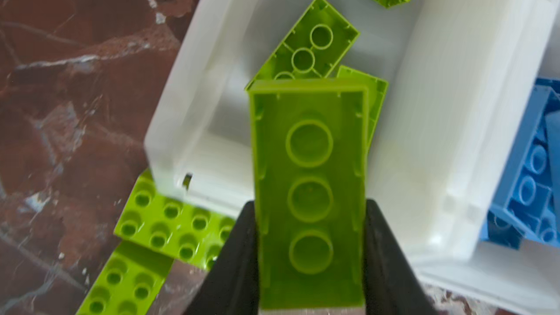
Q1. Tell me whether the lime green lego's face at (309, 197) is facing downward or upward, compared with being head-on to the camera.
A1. down

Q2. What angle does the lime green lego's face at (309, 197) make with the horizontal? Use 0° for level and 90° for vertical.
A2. 7°

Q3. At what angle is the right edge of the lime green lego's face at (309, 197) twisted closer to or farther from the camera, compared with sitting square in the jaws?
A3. farther by 2°

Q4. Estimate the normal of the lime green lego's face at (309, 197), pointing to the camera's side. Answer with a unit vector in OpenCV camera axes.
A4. (-0.06, 0.27, -0.96)

